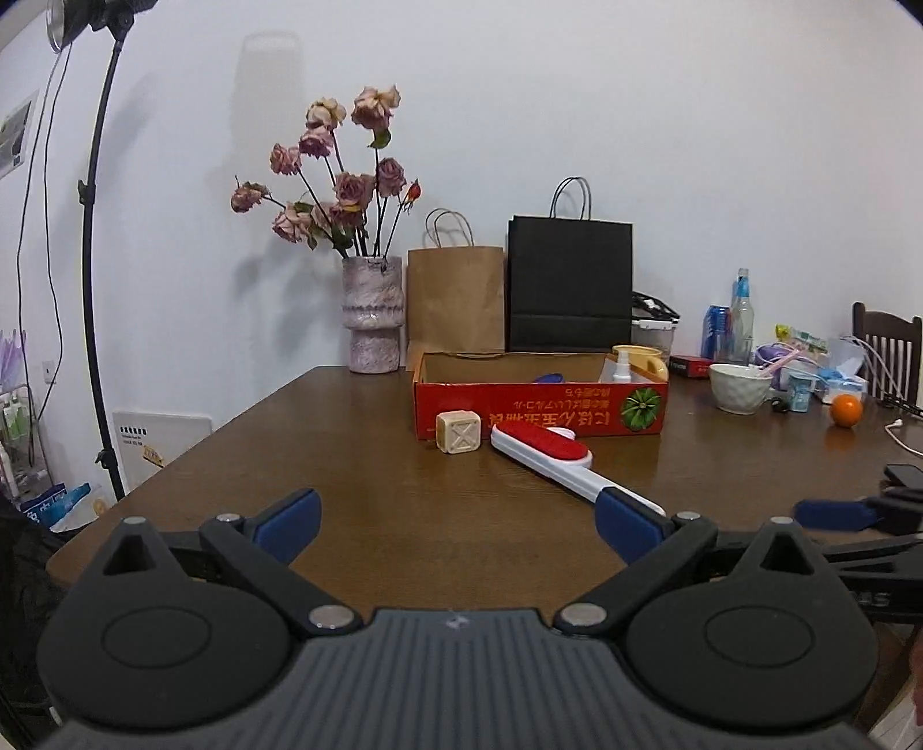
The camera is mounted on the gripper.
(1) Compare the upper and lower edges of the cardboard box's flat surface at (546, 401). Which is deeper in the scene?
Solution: lower
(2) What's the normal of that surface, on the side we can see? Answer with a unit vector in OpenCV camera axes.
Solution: [0.05, 0.25, -0.97]
